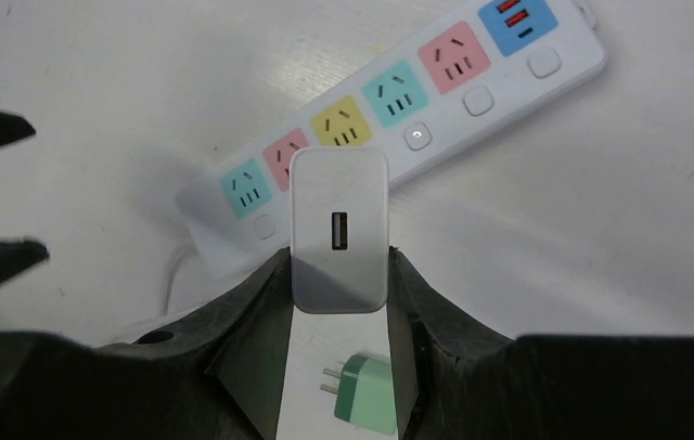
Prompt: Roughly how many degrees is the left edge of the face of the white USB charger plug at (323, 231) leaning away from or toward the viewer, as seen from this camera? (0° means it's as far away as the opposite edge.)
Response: 3 deg away from the viewer.

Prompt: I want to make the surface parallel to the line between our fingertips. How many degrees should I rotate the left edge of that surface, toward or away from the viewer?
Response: Turn it 2 deg away from the viewer.

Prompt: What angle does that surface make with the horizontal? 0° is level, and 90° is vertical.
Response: 20 deg.

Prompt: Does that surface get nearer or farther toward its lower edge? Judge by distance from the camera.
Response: Farther.

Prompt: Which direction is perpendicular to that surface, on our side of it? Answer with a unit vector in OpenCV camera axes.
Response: (0.01, 0.15, -0.99)

